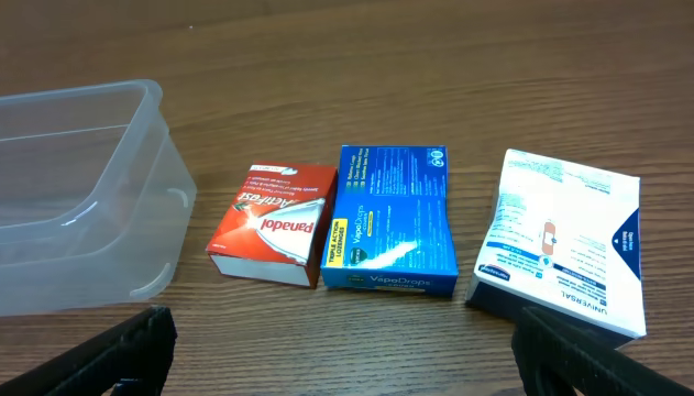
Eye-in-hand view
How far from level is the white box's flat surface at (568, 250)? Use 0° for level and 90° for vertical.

3°

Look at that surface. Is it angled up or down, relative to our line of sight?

up

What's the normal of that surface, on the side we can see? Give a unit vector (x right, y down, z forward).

(-0.05, -0.63, -0.77)

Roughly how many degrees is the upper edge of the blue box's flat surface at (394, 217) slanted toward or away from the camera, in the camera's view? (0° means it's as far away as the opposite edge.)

36° away from the camera

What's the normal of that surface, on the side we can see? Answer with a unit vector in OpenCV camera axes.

(-0.07, -0.63, -0.77)

